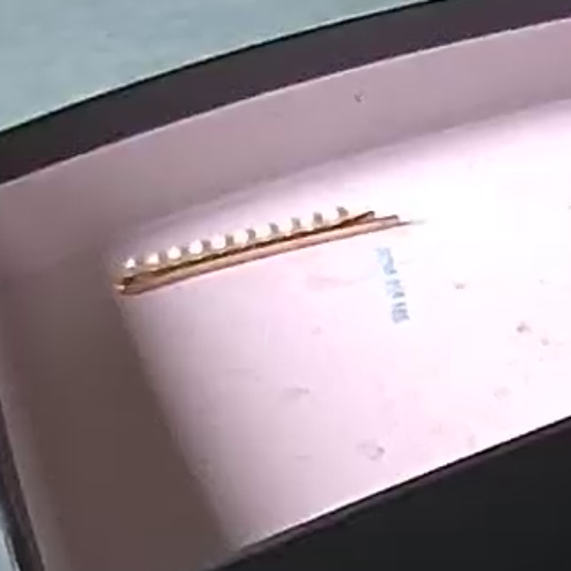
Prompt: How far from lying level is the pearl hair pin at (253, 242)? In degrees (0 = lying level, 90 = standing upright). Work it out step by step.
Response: Ends: left (113, 279); right (395, 210)
Axis, right to left (right, down, forward): [-0.97, 0.23, -0.05]
Up: [-0.17, -0.82, -0.54]
Result: 0 deg

